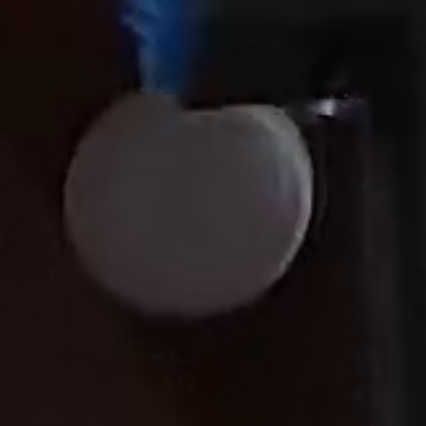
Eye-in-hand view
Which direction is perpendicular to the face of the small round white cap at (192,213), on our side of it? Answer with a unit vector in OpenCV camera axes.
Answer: [-0.31, 0.06, -0.95]
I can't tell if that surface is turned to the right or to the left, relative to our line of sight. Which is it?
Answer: left
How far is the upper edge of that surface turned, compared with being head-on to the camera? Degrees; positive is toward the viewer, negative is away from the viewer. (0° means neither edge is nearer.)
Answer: 3
